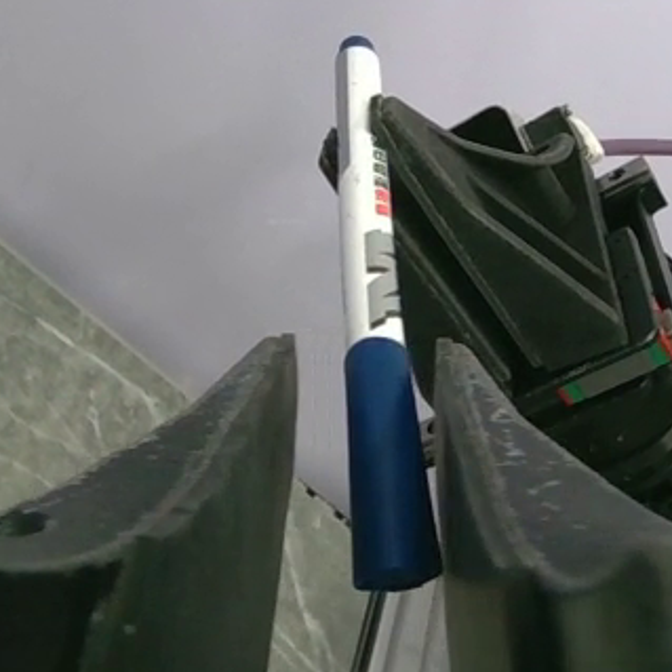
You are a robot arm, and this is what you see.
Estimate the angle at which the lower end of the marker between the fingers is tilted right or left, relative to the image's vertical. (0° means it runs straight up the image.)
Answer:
Right by 6°
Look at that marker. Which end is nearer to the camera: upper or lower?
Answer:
Lower
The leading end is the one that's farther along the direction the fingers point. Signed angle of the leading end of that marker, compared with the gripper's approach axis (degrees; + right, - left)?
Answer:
-6
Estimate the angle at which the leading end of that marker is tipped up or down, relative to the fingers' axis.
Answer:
Down by 5°
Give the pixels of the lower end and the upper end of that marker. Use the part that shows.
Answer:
(401, 590) and (346, 37)
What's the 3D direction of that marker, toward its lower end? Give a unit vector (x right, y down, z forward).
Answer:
[0.05, 0.78, -0.62]
